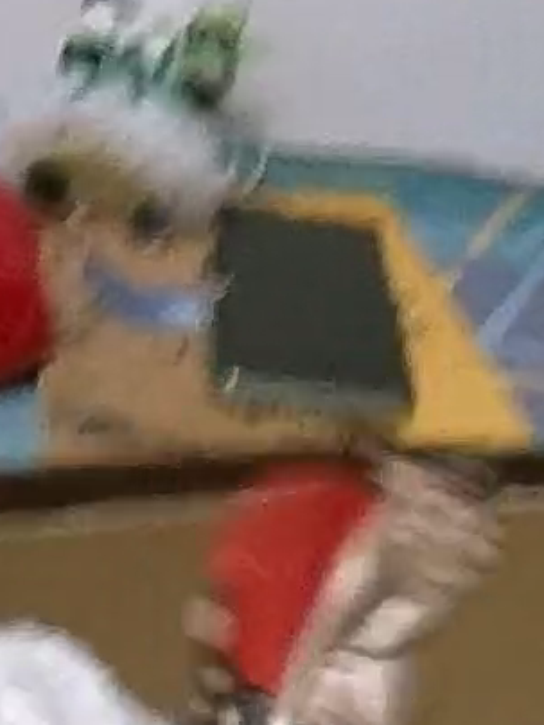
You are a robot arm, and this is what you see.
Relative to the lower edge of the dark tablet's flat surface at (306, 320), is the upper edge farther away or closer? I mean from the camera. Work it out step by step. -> Normal (right, down, forward): x=0.22, y=-0.86, z=-0.46
Result: farther away
